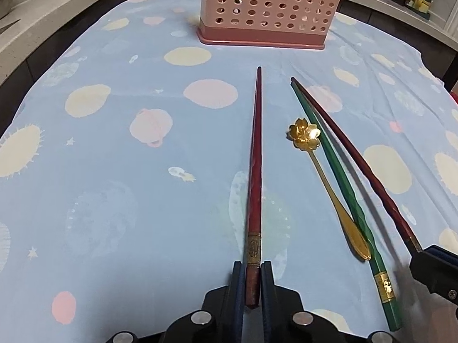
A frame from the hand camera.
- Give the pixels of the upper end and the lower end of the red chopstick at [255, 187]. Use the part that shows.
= [259, 66] and [251, 308]
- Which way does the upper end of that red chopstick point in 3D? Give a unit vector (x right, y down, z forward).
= x=0.09, y=-0.76, z=0.65
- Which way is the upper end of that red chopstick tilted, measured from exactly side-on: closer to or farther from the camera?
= farther
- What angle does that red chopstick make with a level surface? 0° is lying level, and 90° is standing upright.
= 2°
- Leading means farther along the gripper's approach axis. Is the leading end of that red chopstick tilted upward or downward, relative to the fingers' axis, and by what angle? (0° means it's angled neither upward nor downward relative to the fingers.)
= up by 41°
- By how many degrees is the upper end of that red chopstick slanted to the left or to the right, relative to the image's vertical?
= right by 2°
